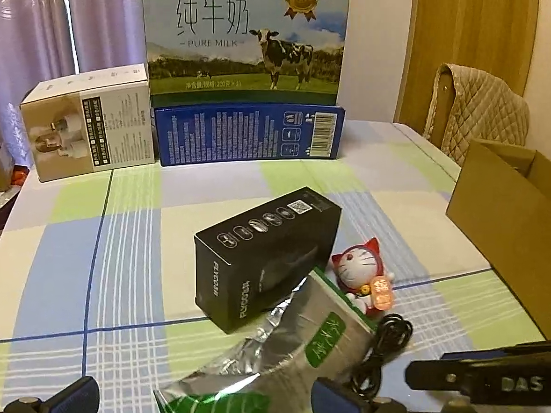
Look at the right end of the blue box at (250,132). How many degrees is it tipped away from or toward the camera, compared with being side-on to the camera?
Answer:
15° away.
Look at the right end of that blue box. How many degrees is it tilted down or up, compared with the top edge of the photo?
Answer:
1° up.
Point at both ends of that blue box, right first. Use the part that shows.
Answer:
(344,135) and (156,137)
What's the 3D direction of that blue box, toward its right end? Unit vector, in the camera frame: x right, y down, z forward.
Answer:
[0.95, -0.05, 0.30]
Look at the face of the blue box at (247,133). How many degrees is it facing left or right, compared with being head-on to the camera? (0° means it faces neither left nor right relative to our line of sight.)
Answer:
14° right.
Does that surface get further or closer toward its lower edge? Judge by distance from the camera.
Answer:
Further.
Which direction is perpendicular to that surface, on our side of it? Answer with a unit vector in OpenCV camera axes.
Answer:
[0.27, 0.54, -0.79]
